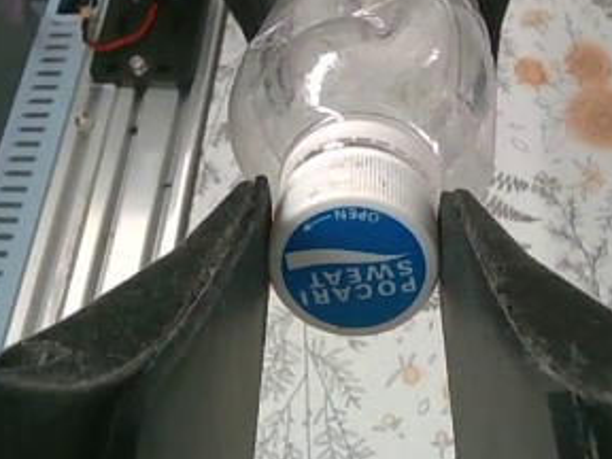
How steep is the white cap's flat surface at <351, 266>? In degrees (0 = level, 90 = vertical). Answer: 53 degrees.
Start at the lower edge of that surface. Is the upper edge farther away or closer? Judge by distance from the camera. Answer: Closer.
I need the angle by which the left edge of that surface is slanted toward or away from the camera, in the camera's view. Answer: 2 degrees away from the camera.
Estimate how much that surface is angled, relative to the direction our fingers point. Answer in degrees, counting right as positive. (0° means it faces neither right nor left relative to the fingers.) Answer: -1
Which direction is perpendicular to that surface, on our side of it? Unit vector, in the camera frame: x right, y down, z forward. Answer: (-0.08, 0.50, -0.86)
